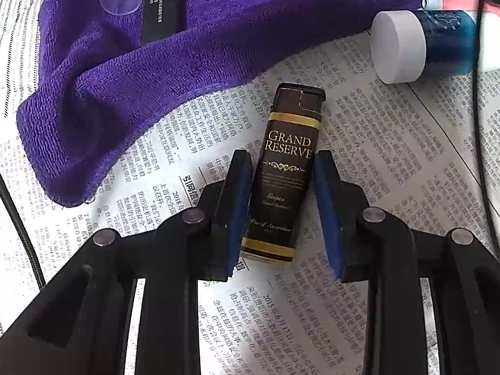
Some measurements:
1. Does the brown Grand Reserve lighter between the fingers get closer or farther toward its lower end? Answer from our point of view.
Closer
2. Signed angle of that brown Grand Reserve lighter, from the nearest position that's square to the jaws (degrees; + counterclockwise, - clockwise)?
-17
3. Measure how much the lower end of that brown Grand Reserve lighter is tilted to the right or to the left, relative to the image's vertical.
Left by 13 degrees
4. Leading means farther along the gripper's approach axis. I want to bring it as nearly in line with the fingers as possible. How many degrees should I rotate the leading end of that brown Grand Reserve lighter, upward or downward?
Turn it down by 47 degrees
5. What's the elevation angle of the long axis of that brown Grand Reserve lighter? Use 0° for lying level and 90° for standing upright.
2 degrees
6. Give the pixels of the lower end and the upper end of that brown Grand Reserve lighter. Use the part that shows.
(262, 258) and (302, 84)
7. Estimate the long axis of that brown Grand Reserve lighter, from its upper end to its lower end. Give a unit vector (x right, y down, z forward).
x=-0.25, y=0.96, z=-0.10
